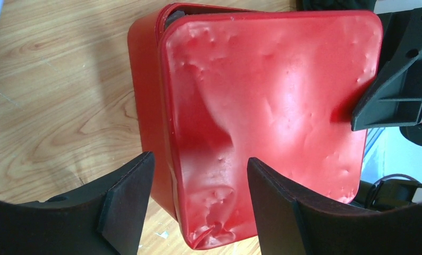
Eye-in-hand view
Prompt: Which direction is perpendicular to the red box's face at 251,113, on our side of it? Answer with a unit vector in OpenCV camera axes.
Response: [0.37, 0.24, -0.90]

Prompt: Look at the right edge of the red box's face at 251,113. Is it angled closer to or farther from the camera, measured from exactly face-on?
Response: farther

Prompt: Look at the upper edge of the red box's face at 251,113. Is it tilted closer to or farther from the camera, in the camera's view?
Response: closer

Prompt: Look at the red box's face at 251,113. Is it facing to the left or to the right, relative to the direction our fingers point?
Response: right

